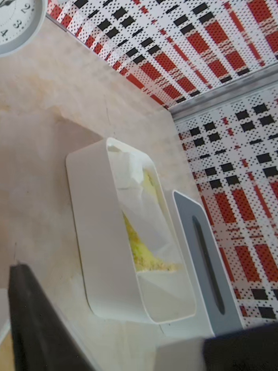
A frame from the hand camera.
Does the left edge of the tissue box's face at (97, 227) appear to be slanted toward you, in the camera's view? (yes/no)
no
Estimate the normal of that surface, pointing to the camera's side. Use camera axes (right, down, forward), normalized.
(-0.42, -0.13, -0.90)
